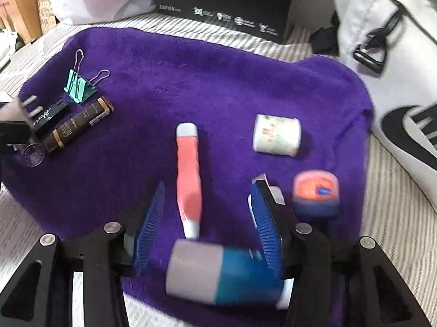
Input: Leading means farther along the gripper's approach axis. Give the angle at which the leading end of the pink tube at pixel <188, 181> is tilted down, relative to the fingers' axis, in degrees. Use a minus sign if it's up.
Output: -41
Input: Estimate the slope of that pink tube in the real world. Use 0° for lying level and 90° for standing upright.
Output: 3°
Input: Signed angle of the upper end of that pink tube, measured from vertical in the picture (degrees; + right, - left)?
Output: -3
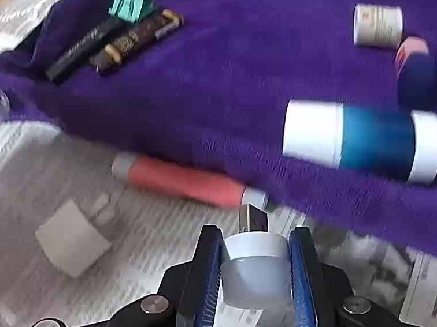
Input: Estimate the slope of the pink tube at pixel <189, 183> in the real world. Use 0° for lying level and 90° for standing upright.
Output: 1°
